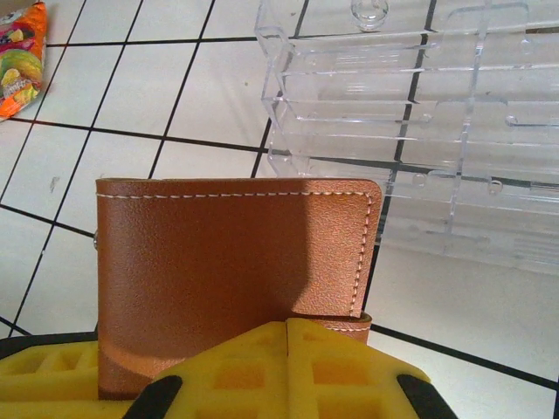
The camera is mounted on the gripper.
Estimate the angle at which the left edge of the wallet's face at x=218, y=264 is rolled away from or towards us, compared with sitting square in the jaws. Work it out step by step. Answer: Normal (right, down, forward): (0.08, 0.17, -0.98)
Line between the fingertips: (1.00, -0.02, -0.01)
Result: 5° towards us
